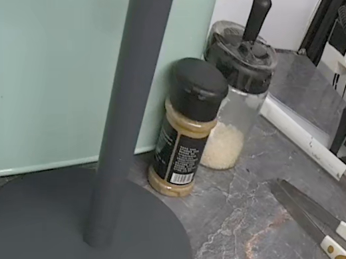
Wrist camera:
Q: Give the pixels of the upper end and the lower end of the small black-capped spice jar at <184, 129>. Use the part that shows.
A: <202, 59> and <167, 196>
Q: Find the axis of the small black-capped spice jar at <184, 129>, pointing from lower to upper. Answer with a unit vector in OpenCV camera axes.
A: x=0.23, y=-0.79, z=-0.57
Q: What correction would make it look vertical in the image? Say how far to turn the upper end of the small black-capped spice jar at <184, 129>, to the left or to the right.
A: Turn it 14° to the left
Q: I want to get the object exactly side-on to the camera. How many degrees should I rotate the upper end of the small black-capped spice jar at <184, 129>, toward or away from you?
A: Turn it 35° away from me
